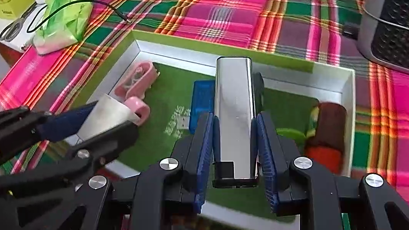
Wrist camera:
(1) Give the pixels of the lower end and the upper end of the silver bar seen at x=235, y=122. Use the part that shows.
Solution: x=237, y=187 and x=233, y=56
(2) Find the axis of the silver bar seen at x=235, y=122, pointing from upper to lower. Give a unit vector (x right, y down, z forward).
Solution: (-0.03, 0.94, -0.34)
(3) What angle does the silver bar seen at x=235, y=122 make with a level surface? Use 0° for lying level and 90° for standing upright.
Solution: 10°
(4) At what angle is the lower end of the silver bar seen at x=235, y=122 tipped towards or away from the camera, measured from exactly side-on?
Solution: 20° towards
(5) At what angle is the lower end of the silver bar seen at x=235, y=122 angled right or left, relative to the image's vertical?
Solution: 2° right
